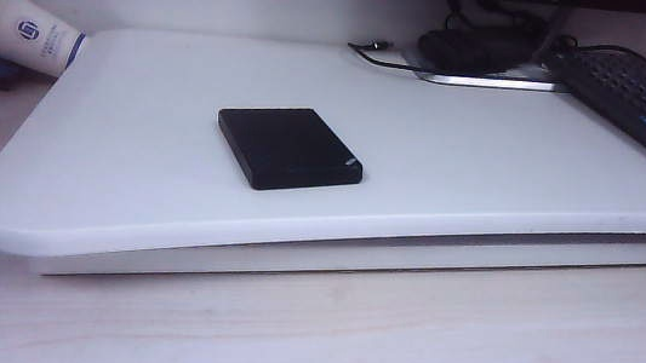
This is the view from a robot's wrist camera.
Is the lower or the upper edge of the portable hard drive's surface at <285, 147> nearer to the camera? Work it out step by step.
Normal (right, down, forward): [0.07, -0.90, -0.44]
Result: The lower edge
